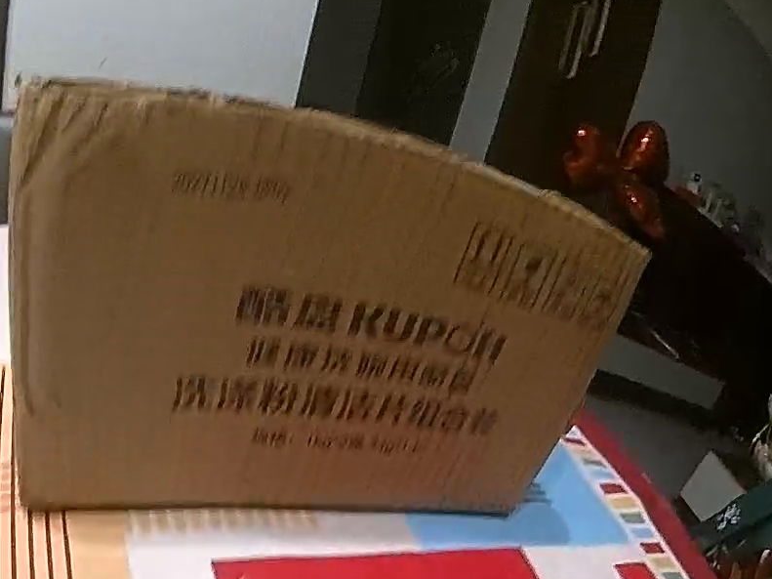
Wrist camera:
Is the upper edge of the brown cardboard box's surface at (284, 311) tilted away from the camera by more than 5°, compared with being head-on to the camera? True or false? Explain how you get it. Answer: Normal (right, down, forward): [0.40, 0.41, -0.82]
Result: false
